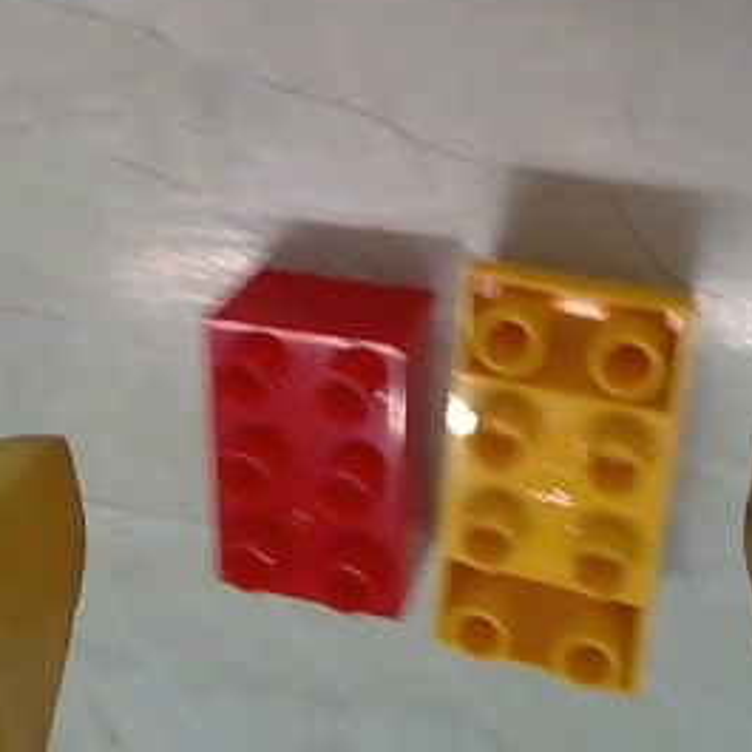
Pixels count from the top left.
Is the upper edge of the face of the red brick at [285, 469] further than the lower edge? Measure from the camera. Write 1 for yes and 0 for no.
0

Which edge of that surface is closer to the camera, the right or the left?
Right.

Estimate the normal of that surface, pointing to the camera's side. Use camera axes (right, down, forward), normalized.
(-0.27, 0.48, -0.84)

